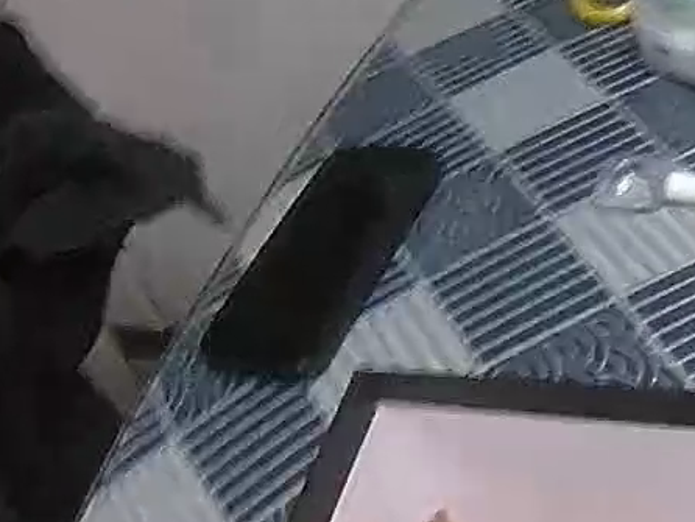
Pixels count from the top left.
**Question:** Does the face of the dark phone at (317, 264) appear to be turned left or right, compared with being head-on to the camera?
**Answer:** left

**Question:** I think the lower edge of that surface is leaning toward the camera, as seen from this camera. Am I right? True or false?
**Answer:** true

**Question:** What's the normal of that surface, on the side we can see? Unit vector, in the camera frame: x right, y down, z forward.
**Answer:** [-0.33, -0.72, -0.61]

